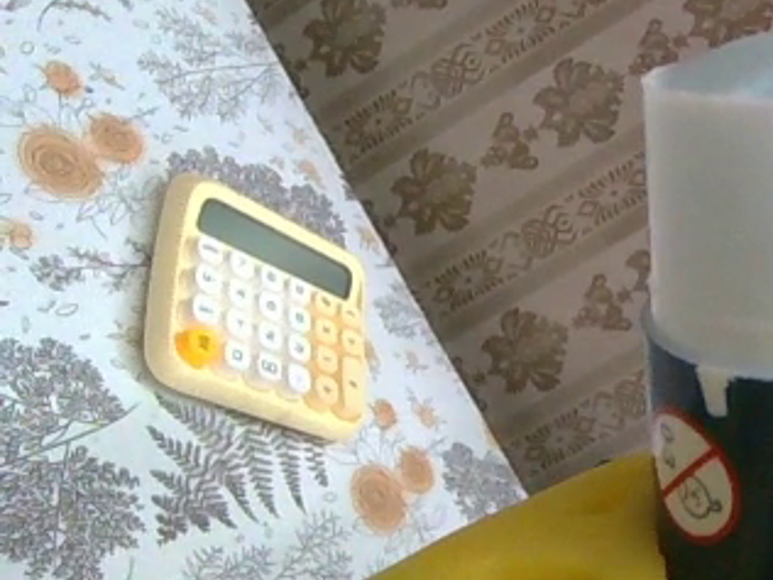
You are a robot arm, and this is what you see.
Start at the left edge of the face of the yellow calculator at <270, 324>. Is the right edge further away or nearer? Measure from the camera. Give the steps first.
Normal (right, down, forward): (0.71, -0.46, -0.53)
Result: Further away
